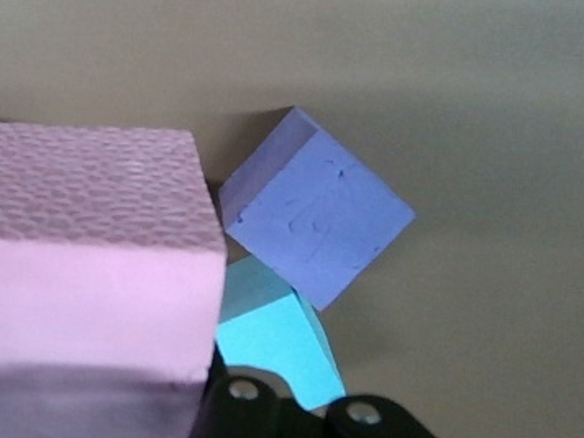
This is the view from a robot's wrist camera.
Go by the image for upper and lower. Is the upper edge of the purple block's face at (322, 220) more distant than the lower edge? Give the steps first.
Normal (right, down, forward): (0.14, 0.35, -0.92)
Result: No
